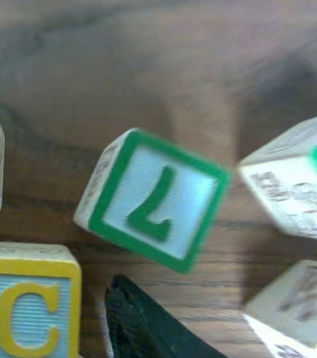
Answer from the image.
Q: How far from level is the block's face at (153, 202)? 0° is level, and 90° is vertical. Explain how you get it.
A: Normal (right, down, forward): (0.35, -0.09, -0.93)
Up: (0.35, -0.07, -0.93)
Result: 1 degree.
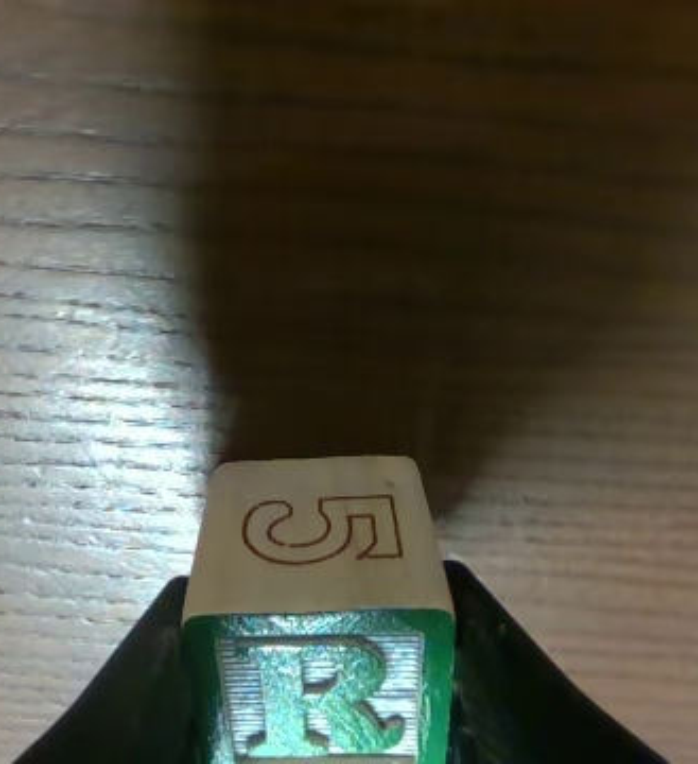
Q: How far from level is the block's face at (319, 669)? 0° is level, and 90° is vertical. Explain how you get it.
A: Normal (right, down, forward): (0.05, 0.35, -0.93)
Up: (0.05, 0.44, -0.89)
Result: 6 degrees.
